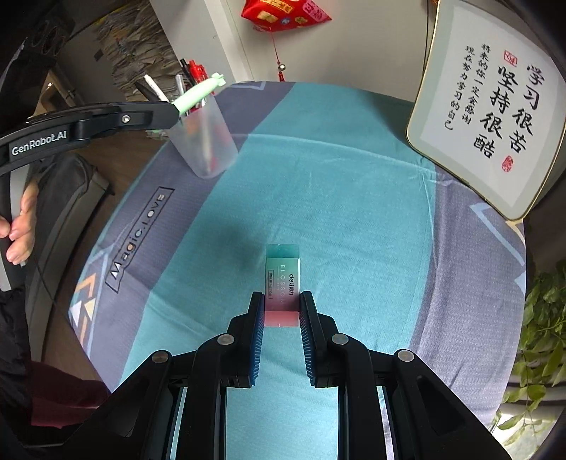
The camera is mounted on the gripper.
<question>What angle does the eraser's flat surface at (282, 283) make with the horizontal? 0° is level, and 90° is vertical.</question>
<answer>13°</answer>
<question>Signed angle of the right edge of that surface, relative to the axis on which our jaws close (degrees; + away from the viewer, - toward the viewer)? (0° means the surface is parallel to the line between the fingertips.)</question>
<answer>0</answer>
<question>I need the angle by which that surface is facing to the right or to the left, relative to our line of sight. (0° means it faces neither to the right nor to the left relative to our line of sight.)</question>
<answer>1° right</answer>
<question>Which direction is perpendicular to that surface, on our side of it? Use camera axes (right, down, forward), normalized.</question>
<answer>[0.01, -0.35, -0.93]</answer>
